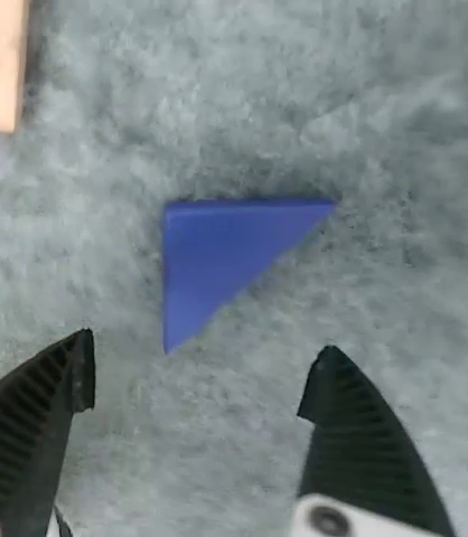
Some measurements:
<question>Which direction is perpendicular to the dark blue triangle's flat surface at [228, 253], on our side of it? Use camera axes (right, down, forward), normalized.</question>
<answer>x=0.21, y=0.42, z=-0.88</answer>
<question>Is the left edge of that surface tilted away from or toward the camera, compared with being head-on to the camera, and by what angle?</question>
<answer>13 degrees toward the camera</answer>
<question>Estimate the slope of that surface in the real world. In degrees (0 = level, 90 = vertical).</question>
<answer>1 degree</answer>
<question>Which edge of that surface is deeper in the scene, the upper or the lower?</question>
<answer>the lower edge</answer>
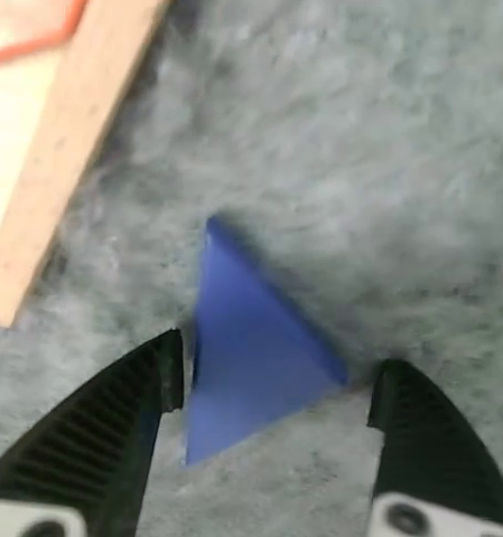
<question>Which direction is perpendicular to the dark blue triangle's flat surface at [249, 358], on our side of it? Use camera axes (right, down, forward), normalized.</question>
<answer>x=-0.06, y=0.50, z=-0.86</answer>
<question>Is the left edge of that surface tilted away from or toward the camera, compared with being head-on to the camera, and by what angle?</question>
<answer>5 degrees away from the camera</answer>
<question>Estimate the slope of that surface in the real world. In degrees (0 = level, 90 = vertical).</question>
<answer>1 degree</answer>
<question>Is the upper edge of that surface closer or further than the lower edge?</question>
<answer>closer</answer>
